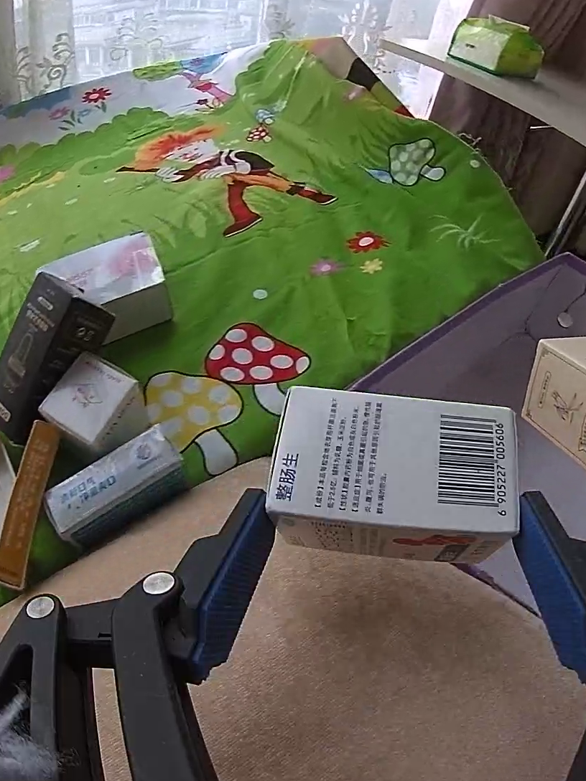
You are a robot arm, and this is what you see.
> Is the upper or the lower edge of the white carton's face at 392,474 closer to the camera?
lower
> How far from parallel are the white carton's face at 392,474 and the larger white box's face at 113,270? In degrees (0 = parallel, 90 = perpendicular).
12°
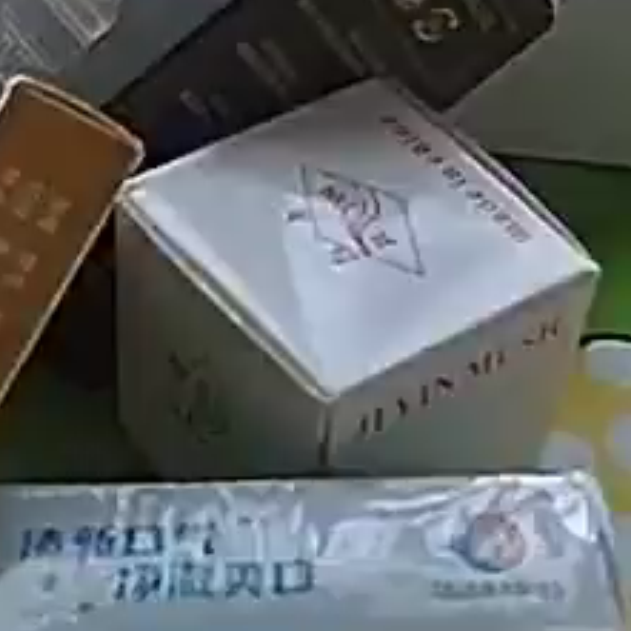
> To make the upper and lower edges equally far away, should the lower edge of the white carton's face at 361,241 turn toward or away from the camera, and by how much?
turn it away from the camera by 47°
